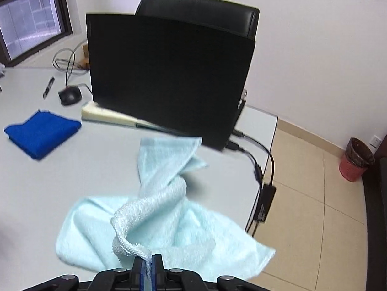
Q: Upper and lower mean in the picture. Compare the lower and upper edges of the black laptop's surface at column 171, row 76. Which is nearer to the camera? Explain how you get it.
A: Normal (right, down, forward): x=-0.37, y=0.56, z=-0.74
Result: the upper edge
